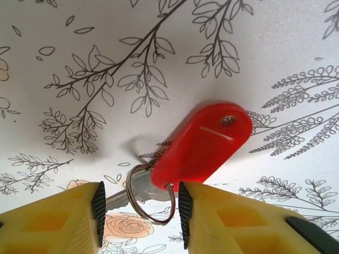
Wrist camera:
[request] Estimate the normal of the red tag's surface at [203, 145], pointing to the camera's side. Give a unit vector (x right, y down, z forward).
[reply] (-0.01, 0.64, -0.77)
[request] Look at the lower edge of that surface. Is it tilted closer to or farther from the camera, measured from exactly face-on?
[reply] farther
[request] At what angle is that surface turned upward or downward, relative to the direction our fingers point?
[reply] 8° down
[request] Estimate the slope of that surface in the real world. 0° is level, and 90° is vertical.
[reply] 4°
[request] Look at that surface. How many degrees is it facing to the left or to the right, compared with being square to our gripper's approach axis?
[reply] 6° left
